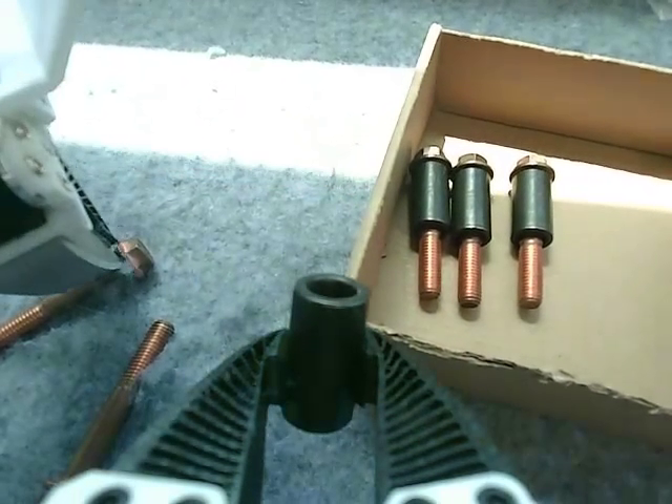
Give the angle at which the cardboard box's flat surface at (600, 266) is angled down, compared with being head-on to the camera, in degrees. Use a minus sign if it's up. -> -32
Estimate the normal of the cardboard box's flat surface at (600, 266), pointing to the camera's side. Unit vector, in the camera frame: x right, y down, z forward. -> x=-0.02, y=-0.50, z=-0.86
